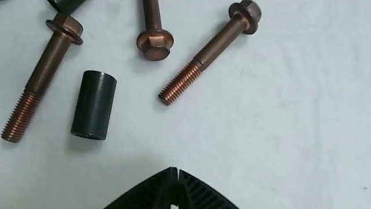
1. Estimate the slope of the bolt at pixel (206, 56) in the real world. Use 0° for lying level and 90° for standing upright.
5°.
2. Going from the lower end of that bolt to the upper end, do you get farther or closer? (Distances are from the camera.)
Farther.
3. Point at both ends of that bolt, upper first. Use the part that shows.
(256, 5) and (161, 101)
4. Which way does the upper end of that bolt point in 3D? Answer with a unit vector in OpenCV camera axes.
[0.70, -0.71, 0.12]
